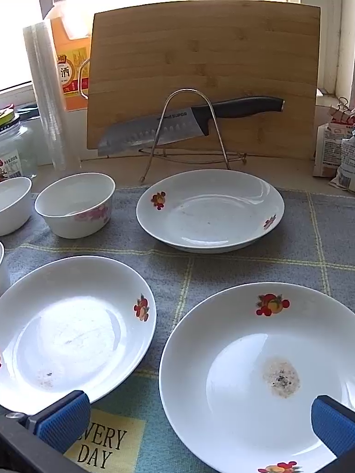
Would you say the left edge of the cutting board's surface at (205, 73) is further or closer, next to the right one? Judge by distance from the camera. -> Further.
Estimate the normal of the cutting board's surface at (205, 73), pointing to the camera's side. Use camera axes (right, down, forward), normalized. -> (-0.29, 0.27, -0.92)
